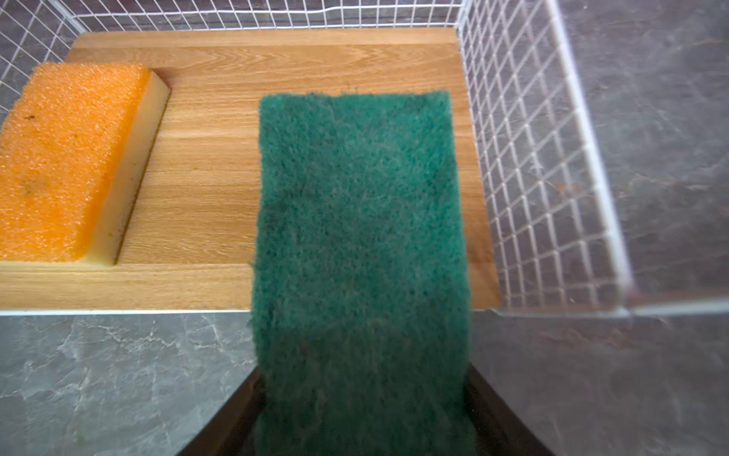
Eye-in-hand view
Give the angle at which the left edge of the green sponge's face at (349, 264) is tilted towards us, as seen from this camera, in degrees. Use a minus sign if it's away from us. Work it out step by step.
Normal (right, down, forward): x=0.00, y=-0.20, z=-0.98
Result: -3

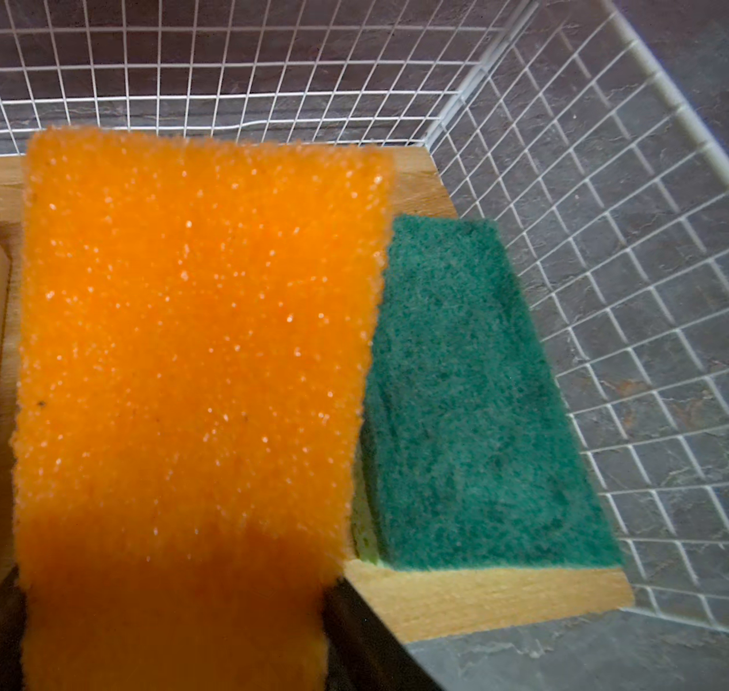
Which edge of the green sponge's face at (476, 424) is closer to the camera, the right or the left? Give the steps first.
Normal (right, down, forward): x=0.44, y=-0.41, z=-0.80
Result: left

